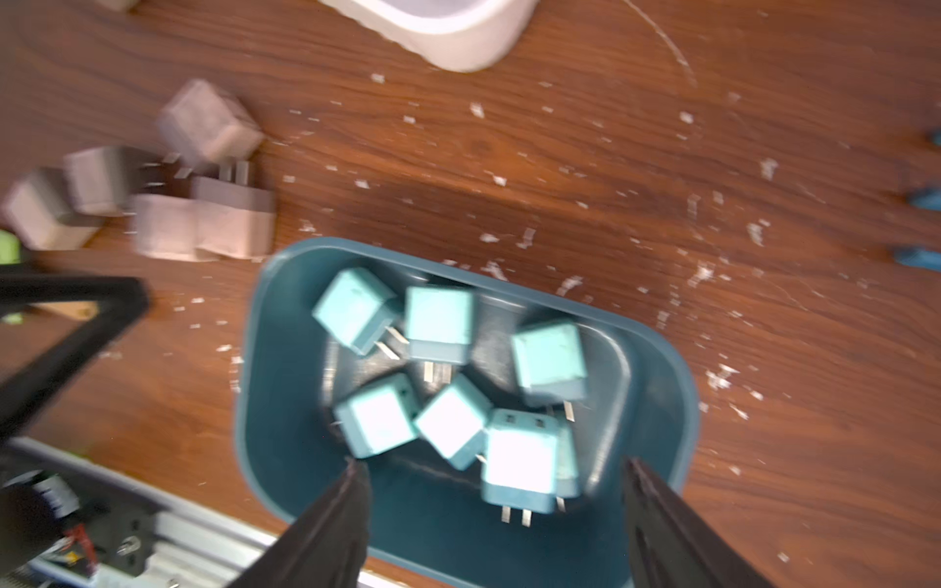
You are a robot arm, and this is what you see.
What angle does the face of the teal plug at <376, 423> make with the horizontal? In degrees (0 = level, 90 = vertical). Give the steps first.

Normal (right, down, forward): x=-0.10, y=0.14, z=-0.98
Up: x=-0.15, y=0.13, z=-0.98
Result: 3 degrees

